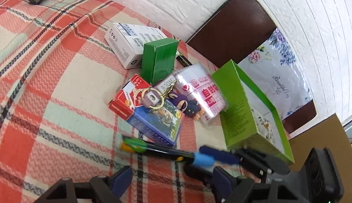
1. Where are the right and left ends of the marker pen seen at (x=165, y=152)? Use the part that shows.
(x=214, y=163) and (x=116, y=140)
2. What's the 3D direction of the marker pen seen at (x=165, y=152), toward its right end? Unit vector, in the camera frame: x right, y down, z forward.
[0.81, 0.35, 0.48]
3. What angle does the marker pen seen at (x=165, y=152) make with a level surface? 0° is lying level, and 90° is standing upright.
3°
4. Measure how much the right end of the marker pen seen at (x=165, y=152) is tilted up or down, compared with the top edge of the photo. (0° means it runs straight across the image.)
down by 13°
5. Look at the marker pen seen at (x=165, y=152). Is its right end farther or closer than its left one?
farther
